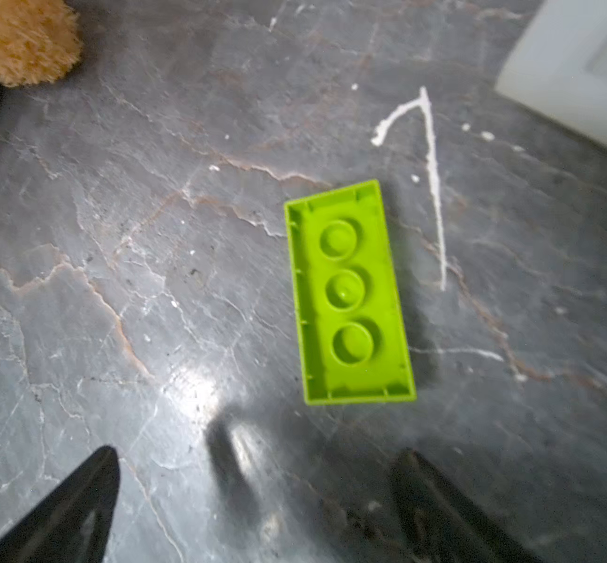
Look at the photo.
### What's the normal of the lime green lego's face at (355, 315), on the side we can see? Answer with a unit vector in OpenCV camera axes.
x=-0.23, y=-0.22, z=-0.95

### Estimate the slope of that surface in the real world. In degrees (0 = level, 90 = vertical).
2 degrees

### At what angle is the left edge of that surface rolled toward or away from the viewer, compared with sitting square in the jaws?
away by 22 degrees

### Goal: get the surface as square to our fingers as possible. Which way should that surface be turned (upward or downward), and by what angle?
turn it down by 40 degrees

